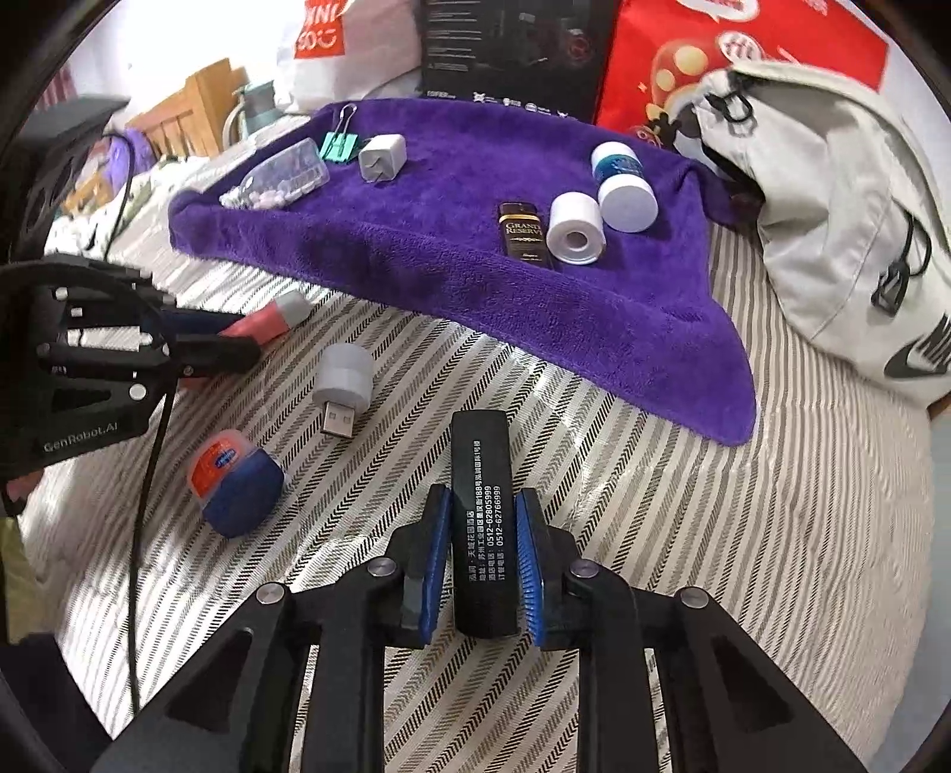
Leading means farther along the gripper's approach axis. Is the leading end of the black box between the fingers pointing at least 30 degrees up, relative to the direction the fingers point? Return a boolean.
True
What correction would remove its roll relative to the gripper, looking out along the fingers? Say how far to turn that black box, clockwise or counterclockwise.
Turn it clockwise by 3 degrees
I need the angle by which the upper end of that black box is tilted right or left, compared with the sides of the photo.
Left by 2 degrees
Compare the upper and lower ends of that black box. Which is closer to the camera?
Lower
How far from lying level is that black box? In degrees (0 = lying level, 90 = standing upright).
0 degrees
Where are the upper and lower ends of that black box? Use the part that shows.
[477, 410] and [487, 638]
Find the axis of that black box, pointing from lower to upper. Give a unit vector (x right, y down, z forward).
(-0.03, -0.86, 0.50)
